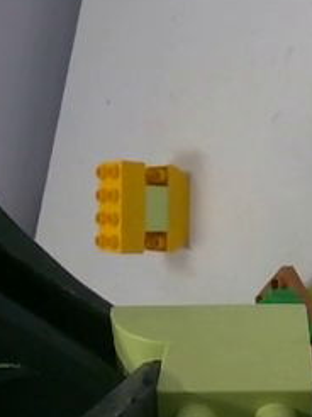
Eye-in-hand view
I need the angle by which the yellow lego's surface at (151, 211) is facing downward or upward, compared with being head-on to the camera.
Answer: down by 1 deg
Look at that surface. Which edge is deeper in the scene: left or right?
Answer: right
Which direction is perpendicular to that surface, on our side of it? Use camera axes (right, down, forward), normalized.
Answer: x=0.54, y=0.02, z=-0.84
